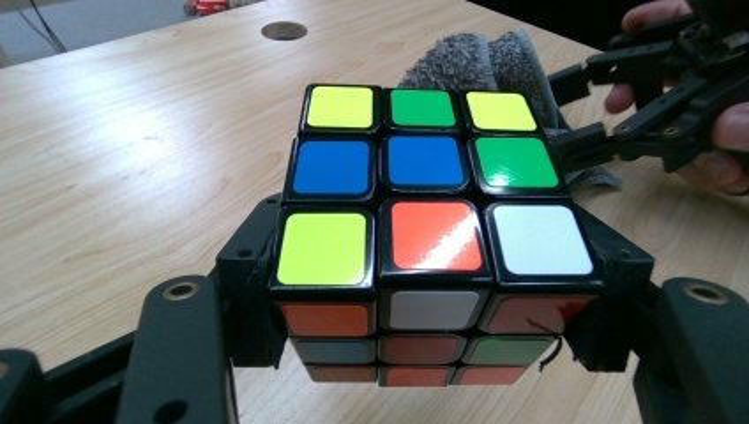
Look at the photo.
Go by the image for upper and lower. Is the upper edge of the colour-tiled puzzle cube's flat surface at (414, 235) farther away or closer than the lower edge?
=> Farther away.
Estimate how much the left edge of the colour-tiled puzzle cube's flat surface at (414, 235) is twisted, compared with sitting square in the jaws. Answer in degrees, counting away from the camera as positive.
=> -1
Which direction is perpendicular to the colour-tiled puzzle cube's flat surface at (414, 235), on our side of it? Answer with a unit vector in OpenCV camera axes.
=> [0.01, -0.57, -0.82]
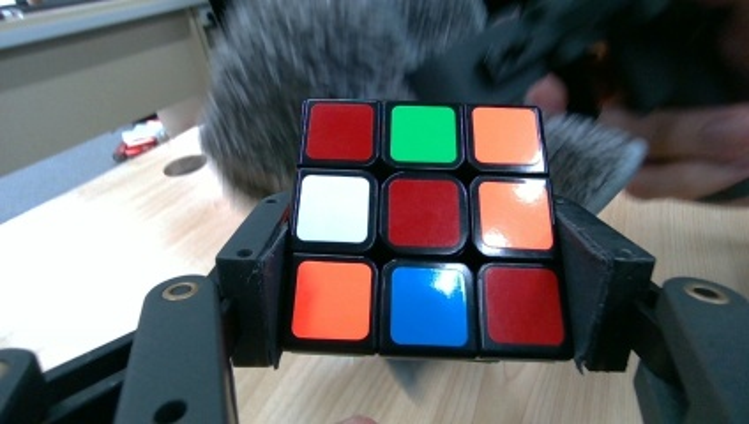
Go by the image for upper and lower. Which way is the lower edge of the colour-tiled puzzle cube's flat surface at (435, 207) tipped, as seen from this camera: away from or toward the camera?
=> Toward the camera.
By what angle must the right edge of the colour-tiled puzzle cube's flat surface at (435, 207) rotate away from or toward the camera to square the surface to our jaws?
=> Turn it 3° away from the camera.
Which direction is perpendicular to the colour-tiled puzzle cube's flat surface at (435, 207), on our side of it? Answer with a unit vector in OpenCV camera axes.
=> [-0.05, -0.27, -0.96]
